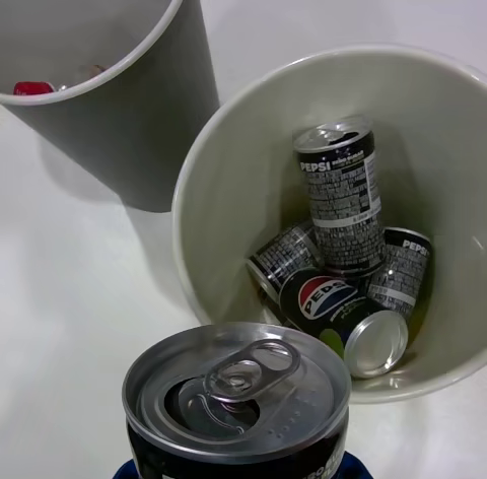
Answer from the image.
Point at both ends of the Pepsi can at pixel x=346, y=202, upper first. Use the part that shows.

x=331, y=121 and x=359, y=276

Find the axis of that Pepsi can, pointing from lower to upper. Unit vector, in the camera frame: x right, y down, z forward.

x=-0.30, y=-0.90, z=-0.31

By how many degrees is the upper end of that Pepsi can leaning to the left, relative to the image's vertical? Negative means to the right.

10

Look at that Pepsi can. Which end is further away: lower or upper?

the lower end

